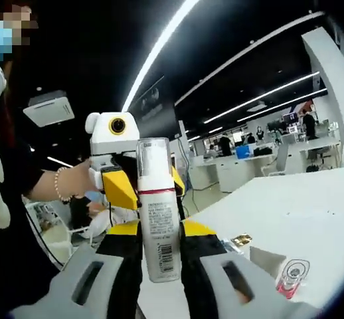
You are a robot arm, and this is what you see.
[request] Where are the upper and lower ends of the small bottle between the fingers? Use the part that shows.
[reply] (151, 138) and (166, 281)
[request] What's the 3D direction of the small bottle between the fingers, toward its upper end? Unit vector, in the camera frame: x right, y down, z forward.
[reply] [-0.13, -0.93, 0.34]
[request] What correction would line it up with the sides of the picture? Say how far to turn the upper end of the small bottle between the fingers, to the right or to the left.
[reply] Turn it right by 6 deg
